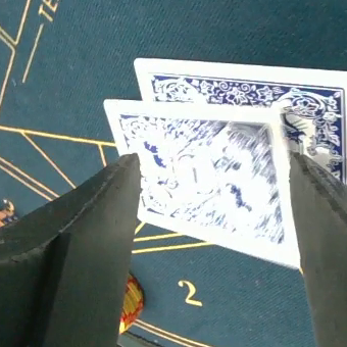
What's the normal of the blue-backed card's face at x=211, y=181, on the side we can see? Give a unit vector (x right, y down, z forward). [-0.56, 0.53, -0.63]
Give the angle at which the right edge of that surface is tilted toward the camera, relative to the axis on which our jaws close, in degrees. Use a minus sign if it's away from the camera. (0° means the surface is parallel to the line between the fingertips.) 30
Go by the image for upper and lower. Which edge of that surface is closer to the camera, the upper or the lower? Upper
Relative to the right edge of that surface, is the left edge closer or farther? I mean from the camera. Farther
